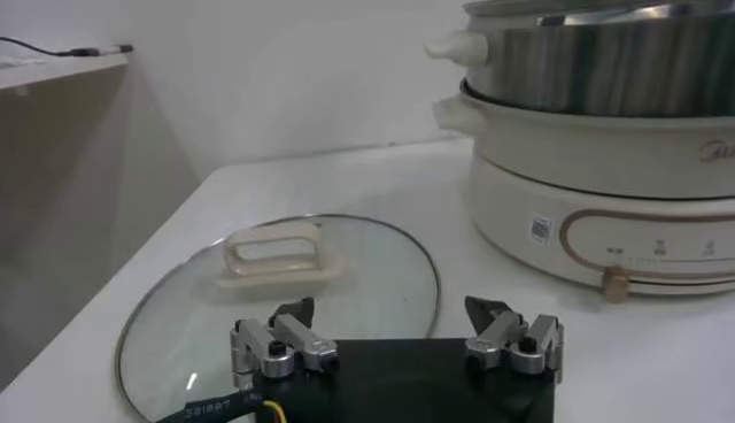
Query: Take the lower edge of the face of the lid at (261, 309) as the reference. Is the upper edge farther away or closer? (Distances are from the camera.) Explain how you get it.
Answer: Normal (right, down, forward): x=-0.13, y=-0.86, z=-0.49
Result: farther away
